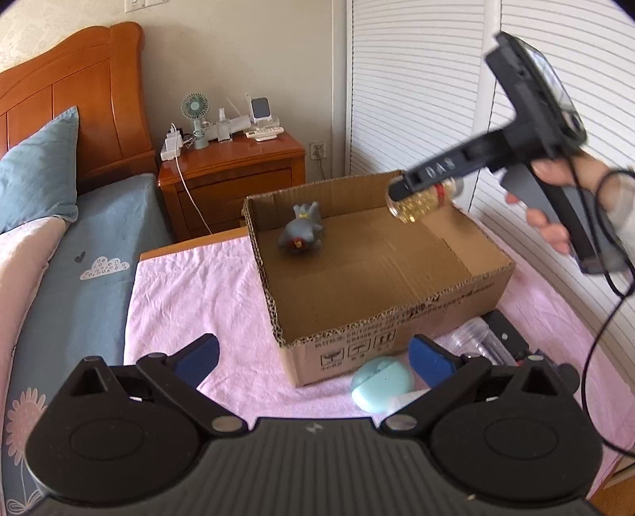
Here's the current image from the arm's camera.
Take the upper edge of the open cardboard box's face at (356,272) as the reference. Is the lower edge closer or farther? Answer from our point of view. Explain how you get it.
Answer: Normal (right, down, forward): x=-0.05, y=-0.77, z=-0.64
Result: Closer.
